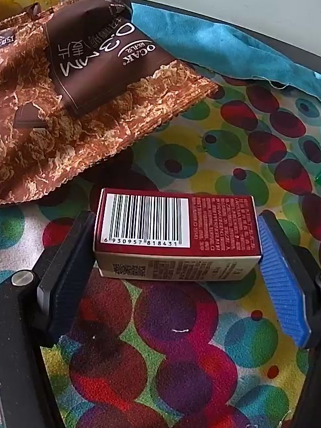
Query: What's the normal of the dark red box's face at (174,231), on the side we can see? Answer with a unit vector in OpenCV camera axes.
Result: [0.03, -0.46, -0.88]
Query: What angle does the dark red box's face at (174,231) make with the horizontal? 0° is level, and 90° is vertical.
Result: 9°
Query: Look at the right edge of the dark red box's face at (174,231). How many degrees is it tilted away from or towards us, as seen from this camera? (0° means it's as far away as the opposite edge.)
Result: Away by 4°
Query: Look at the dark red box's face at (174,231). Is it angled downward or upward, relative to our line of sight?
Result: Up
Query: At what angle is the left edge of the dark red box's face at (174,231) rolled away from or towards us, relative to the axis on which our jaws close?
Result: Towards by 4°
